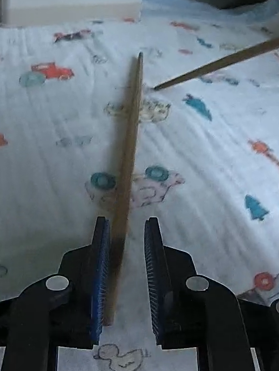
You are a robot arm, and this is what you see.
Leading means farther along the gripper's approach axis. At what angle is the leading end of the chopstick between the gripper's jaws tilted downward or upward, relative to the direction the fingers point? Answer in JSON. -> {"direction": "up", "degrees": 30}
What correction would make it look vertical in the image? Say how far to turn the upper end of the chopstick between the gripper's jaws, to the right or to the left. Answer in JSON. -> {"turn": "left", "degrees": 7}
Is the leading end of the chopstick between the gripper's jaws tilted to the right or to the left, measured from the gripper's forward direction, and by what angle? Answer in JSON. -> {"direction": "right", "degrees": 6}
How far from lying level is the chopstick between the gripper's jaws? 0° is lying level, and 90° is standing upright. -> 1 degree.
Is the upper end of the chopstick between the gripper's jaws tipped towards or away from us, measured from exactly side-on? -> Away.
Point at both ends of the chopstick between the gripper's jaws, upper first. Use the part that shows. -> (141, 52) and (107, 325)
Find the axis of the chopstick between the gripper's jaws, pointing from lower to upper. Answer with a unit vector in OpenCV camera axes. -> [0.06, -0.78, 0.63]
